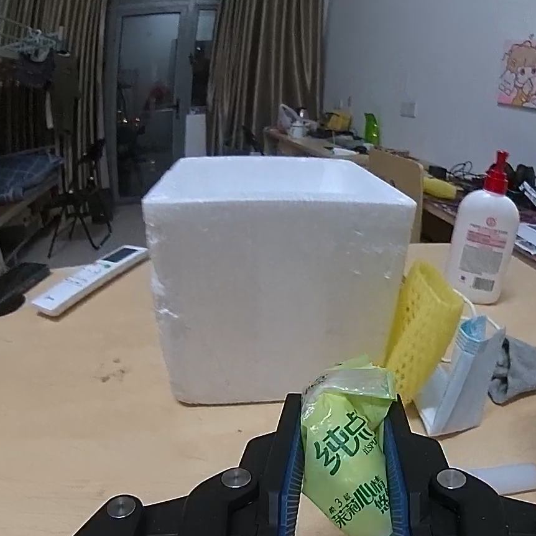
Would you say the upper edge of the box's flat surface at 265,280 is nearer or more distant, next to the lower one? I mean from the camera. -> Nearer
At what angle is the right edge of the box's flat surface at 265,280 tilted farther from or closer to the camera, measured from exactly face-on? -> Farther by 4°
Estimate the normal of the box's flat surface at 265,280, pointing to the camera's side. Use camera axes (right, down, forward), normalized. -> (0.07, 0.42, -0.91)
